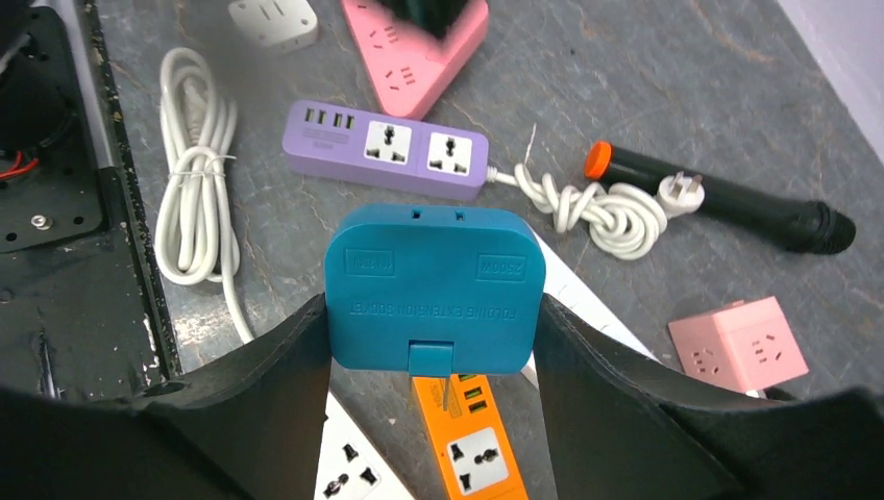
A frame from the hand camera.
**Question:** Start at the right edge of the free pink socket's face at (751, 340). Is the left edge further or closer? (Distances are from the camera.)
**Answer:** Closer.

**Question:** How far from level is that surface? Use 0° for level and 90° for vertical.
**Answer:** 1 degree.

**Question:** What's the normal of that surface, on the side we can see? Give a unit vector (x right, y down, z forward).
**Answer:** x=0.17, y=-0.28, z=-0.94

